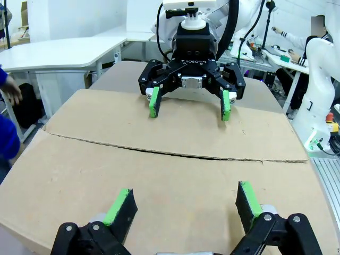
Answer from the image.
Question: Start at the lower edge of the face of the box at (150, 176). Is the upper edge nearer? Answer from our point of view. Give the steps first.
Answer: Normal (right, down, forward): x=0.08, y=-0.78, z=-0.62
Result: No.

